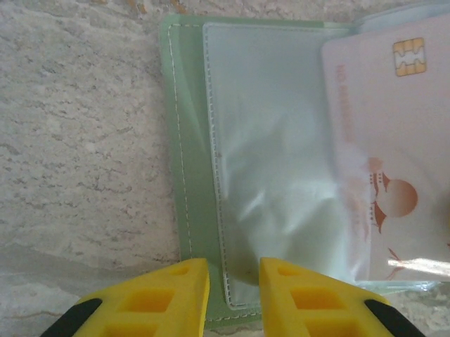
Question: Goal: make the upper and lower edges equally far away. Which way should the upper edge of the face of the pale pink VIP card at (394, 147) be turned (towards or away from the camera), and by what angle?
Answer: 0 deg

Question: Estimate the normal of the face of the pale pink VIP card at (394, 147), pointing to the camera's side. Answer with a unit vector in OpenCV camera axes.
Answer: [-0.36, 0.07, -0.93]

